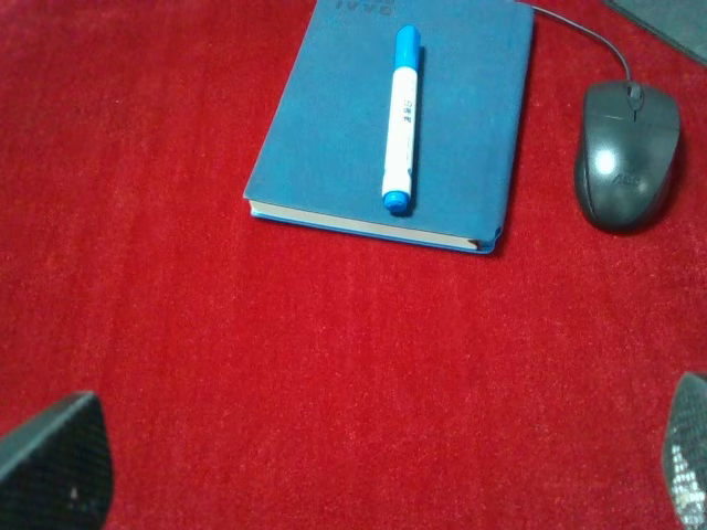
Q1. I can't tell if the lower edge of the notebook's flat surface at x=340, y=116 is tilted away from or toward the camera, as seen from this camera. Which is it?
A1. toward the camera

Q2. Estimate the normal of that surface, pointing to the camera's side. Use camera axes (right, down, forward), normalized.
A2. x=-0.03, y=-0.50, z=-0.87

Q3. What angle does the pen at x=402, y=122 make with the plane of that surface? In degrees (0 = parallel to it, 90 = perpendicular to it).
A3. 1°

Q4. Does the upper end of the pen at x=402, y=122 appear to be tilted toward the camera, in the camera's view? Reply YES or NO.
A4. NO

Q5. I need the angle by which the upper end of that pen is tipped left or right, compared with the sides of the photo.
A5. right by 4°

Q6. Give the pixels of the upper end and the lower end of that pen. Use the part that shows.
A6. x=408, y=25 and x=396, y=212

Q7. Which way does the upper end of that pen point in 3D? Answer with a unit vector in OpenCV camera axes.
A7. x=0.09, y=-0.86, z=0.50

